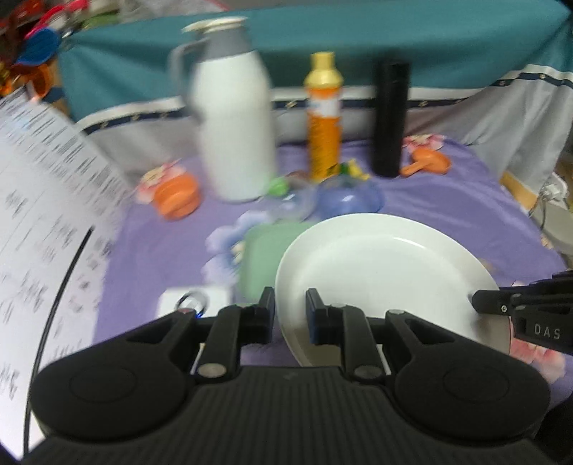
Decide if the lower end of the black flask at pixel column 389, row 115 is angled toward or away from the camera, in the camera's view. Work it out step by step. Ends: lower column 382, row 177; upper column 393, row 53
Axis, upper to lower (right, down, forward): [0.08, 0.72, 0.69]
Result: Away
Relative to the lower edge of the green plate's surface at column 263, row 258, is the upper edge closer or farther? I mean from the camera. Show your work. Normal (right, down, forward): [-0.06, -0.67, -0.74]
Result: Farther
